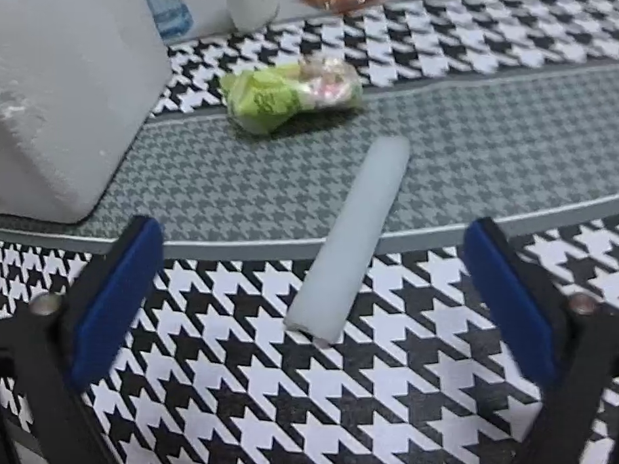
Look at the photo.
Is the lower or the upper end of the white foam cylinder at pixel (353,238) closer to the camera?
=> Lower.
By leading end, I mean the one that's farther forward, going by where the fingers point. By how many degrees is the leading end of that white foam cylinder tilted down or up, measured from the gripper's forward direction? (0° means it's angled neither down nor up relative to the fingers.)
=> 30° up.
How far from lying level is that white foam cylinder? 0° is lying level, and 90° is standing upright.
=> 0°.
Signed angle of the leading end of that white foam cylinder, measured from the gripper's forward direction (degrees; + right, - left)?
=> 27
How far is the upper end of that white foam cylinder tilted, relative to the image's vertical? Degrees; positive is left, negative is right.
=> -24
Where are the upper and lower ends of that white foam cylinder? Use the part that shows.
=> (396,134) and (305,339)
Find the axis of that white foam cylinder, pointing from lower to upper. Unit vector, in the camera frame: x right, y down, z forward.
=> x=0.41, y=-0.81, z=0.43
